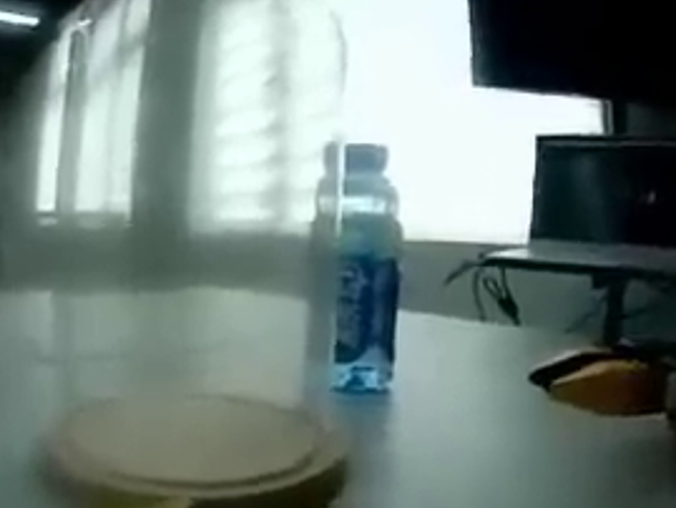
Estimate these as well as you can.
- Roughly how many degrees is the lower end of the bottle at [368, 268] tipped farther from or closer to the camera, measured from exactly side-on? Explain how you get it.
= Ends: lower [363, 393]; upper [369, 144]
Axis, upper to lower (right, down, forward): x=-0.02, y=1.00, z=-0.04
Result: 1 degree closer
